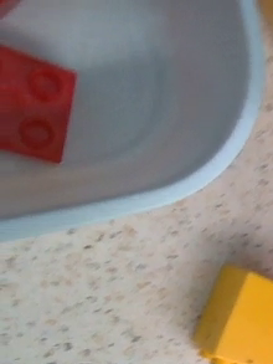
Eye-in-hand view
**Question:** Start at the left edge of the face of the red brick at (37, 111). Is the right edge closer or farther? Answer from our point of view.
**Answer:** farther

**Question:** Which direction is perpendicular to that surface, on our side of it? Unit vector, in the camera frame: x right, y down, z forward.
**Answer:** [0.28, 0.04, -0.96]

